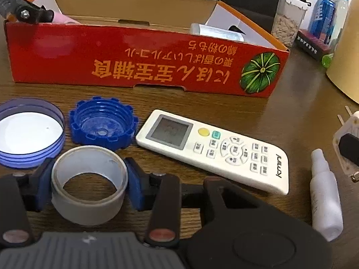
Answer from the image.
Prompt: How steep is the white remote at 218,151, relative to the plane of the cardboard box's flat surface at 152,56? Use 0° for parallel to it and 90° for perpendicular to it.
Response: 33 deg

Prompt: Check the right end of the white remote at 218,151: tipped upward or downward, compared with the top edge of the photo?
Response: downward

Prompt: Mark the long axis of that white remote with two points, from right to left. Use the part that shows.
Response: 293,177 and 141,123

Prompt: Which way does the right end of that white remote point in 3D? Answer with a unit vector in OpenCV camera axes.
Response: x=0.93, y=0.33, z=-0.14

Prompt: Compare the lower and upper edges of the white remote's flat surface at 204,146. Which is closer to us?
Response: the lower edge

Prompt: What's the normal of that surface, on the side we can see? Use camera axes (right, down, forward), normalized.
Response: x=0.16, y=-0.75, z=-0.65

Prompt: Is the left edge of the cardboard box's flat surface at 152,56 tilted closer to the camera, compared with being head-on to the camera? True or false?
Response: true

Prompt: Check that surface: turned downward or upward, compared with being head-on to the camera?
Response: downward

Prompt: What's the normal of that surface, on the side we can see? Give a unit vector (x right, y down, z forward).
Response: x=0.23, y=0.74, z=-0.63

